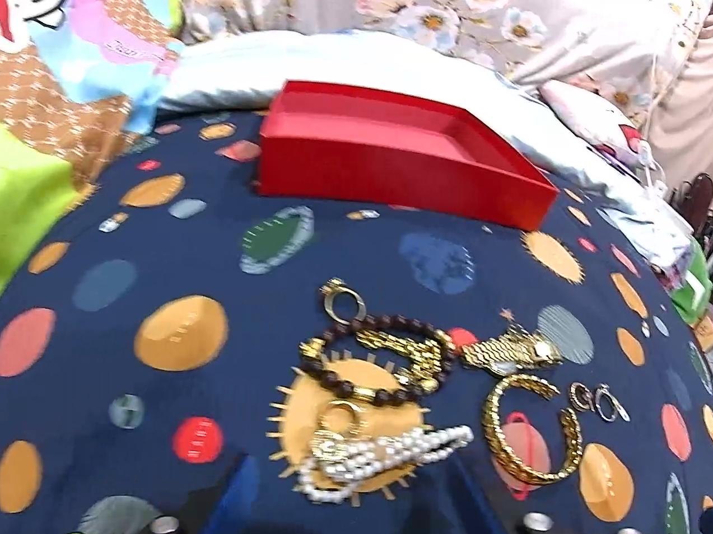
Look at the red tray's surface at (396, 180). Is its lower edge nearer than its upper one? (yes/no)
No
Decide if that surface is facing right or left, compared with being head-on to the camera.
Right
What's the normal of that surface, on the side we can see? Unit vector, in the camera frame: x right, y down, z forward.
x=0.10, y=0.67, z=-0.74
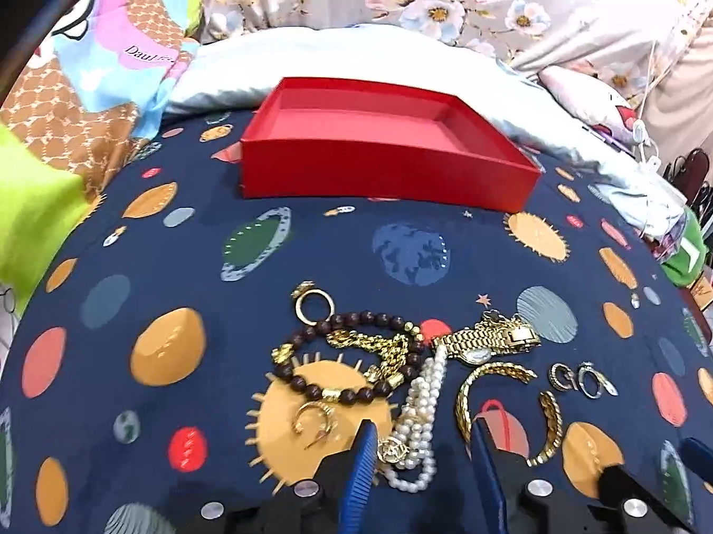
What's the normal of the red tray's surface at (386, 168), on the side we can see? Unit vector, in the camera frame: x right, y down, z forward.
x=0.11, y=0.71, z=-0.70
